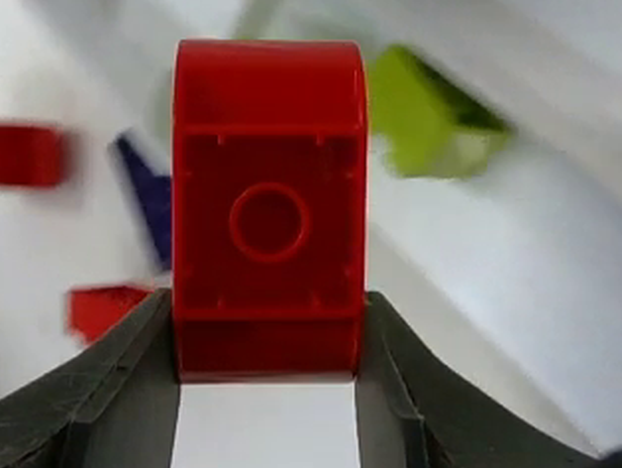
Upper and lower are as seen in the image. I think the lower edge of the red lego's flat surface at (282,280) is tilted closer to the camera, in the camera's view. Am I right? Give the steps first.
Normal (right, down, forward): [0.04, 0.22, -0.98]
Result: No

